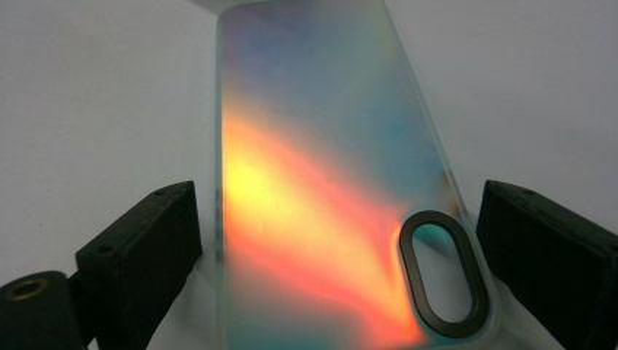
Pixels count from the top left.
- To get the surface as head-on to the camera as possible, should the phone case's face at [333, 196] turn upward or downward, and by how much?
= turn it 23 degrees down
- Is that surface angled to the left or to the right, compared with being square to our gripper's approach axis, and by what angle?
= 3 degrees left
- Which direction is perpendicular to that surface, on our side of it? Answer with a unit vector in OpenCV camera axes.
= (-0.03, -0.44, -0.90)
